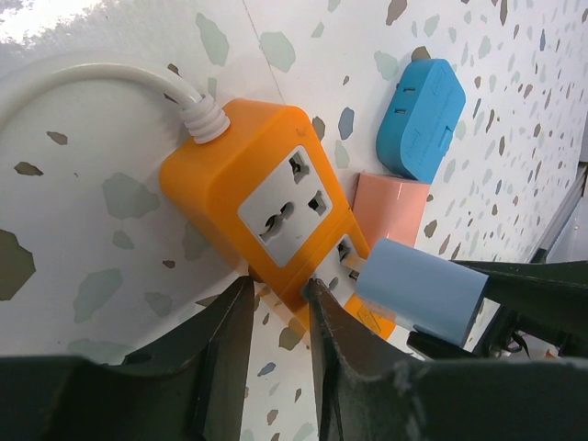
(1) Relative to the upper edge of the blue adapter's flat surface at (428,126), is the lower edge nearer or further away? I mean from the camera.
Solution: Further away
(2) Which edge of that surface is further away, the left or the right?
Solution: Right
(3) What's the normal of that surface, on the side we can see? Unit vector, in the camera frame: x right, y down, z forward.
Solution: (0.65, 0.27, -0.71)
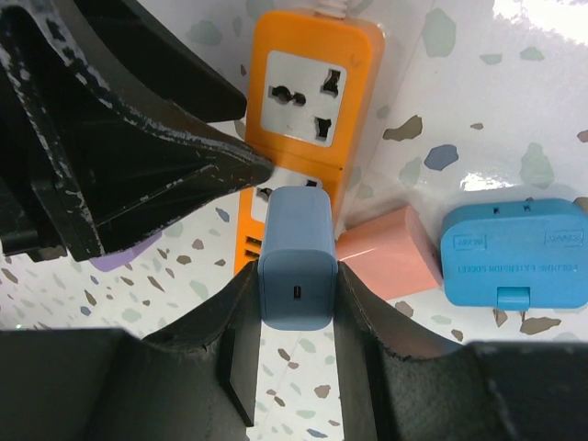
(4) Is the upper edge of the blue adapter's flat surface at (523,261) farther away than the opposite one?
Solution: No
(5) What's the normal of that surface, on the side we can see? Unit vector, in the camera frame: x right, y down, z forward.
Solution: (-0.34, 0.47, -0.81)
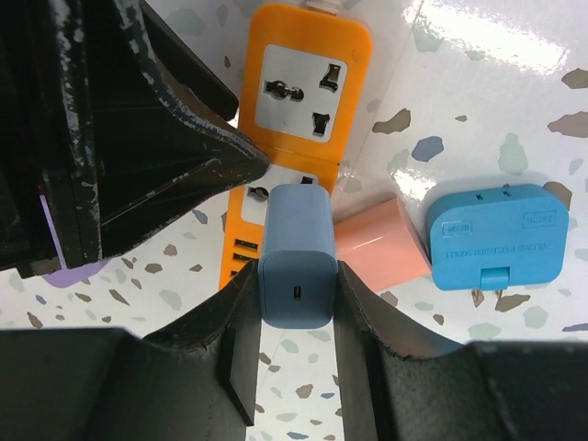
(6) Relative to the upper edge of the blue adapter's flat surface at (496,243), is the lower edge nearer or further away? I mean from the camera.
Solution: Further away
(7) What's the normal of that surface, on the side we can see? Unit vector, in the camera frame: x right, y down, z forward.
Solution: (-0.17, 0.48, -0.86)
